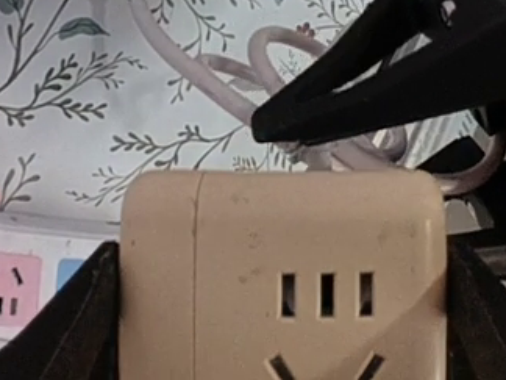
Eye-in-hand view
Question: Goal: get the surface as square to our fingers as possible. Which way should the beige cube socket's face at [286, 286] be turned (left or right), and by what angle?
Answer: turn it right by 3°

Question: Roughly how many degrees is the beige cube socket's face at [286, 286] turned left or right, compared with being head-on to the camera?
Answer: left by 1°

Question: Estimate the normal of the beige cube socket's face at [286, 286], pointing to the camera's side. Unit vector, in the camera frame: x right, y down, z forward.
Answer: x=-0.08, y=0.00, z=-1.00

